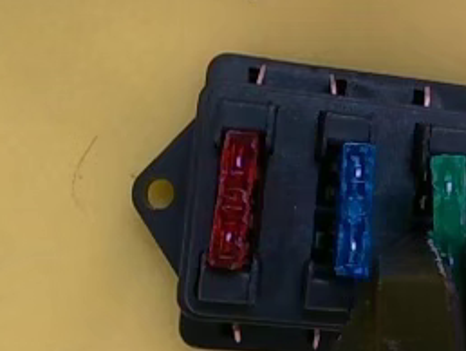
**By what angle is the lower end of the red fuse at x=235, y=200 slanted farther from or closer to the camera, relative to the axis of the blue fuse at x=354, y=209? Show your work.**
Ends: lower x=227, y=269; upper x=243, y=130
Axis, upper to lower (right, down, forward): (-0.12, 0.99, -0.08)
Other ends: lower x=350, y=276; upper x=358, y=143
Other axis, upper to lower: (-0.07, 1.00, -0.04)
Result: closer by 2°

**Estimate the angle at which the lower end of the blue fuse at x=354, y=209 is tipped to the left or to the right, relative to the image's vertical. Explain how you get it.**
Ends: lower x=350, y=276; upper x=358, y=143
Result: left by 3°

